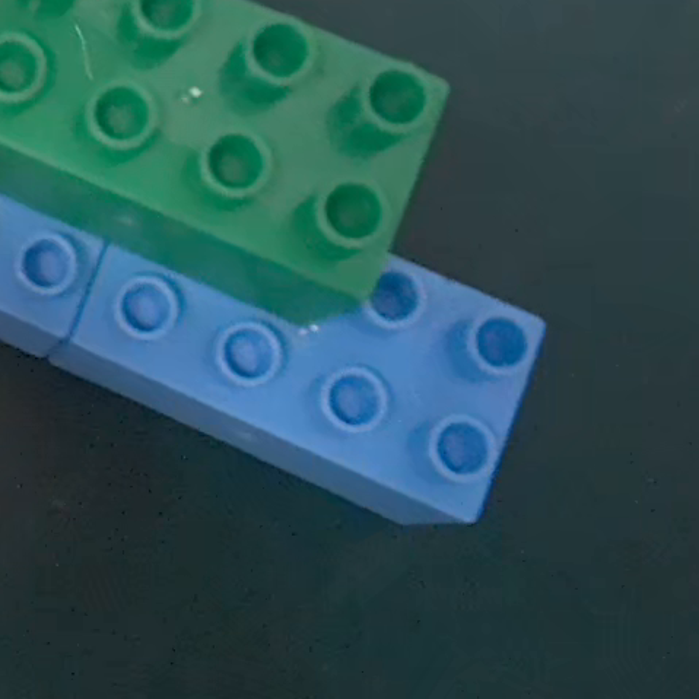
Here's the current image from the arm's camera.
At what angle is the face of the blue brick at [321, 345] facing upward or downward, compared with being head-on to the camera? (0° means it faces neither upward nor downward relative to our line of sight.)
Up by 10 degrees
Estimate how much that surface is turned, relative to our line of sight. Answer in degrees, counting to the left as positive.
-27
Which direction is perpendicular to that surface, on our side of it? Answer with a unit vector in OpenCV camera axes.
[0.46, -0.15, -0.87]
